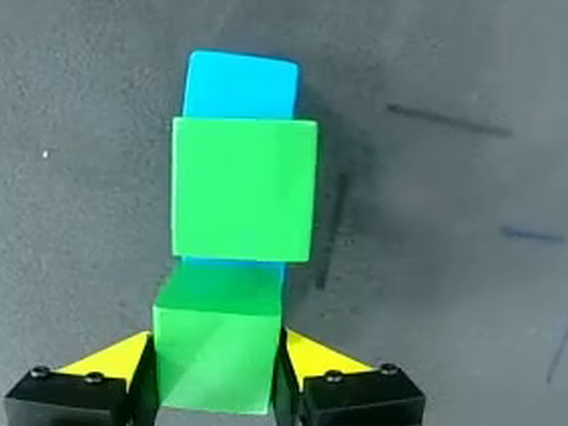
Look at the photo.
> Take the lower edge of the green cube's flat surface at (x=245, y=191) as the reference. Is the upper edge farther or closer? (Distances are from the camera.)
Closer
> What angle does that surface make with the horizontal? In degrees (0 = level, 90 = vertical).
2 degrees
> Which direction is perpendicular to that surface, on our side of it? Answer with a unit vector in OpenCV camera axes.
x=0.02, y=0.20, z=-0.98
